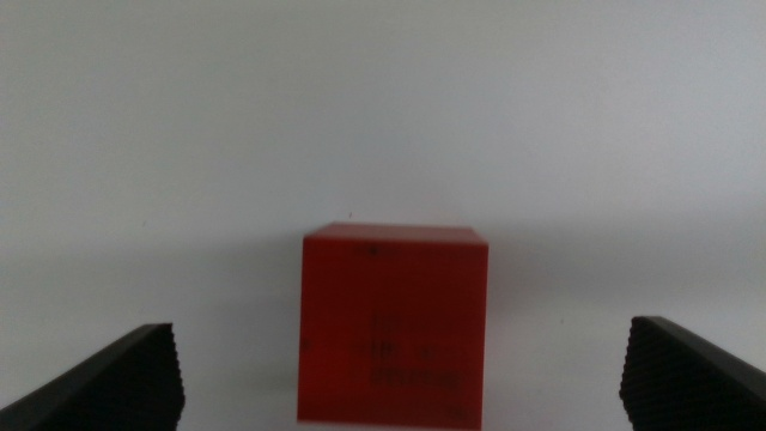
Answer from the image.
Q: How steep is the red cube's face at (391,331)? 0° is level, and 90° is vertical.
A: 4°
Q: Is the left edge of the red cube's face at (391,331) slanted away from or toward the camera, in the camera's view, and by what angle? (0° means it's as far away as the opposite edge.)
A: 0°
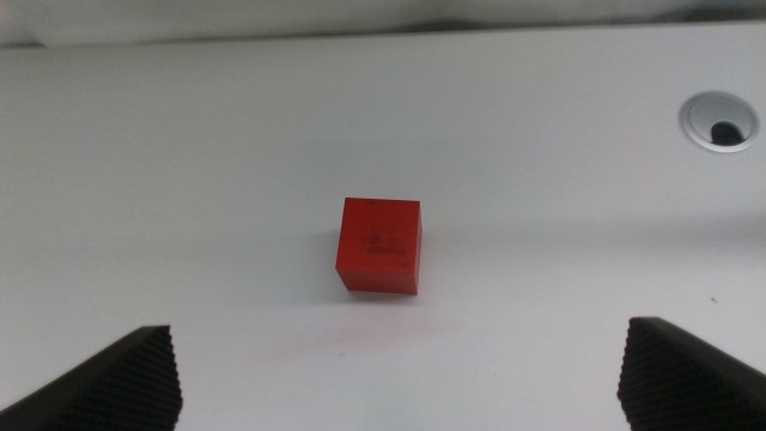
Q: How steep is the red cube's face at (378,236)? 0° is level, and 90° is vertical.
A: 4°
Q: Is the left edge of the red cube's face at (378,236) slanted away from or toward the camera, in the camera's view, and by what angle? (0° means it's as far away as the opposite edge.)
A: away from the camera by 5°
